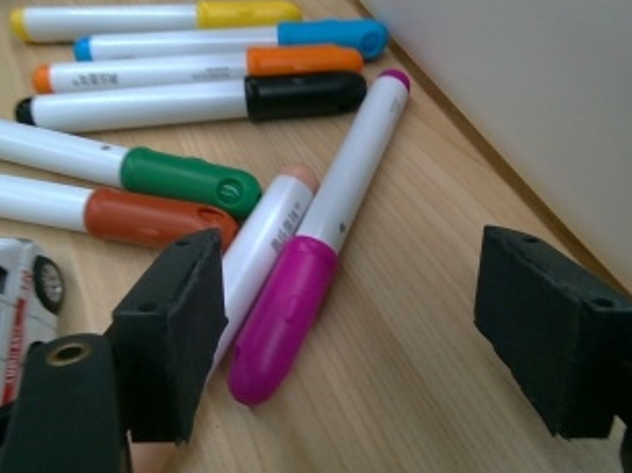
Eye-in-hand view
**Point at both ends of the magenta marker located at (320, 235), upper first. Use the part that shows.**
(399, 71) and (240, 401)

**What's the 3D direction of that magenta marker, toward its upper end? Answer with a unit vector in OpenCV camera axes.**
(0.38, -0.78, 0.51)

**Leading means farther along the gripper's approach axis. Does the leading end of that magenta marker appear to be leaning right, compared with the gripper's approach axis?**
Yes.

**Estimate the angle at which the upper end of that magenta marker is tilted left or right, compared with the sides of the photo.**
26 degrees right.

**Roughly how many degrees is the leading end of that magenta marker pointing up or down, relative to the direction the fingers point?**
38 degrees up.

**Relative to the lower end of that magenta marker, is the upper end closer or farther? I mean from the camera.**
Farther.

